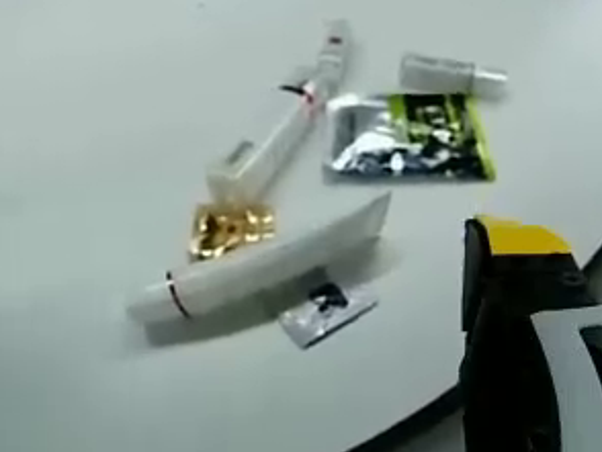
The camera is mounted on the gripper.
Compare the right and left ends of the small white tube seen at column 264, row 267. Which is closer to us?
left
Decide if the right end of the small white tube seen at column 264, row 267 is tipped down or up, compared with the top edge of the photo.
up
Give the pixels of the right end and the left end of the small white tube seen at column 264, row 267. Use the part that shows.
column 395, row 208 and column 128, row 311
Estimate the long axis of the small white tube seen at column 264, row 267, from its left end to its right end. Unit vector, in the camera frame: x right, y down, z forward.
x=0.90, y=-0.37, z=0.24
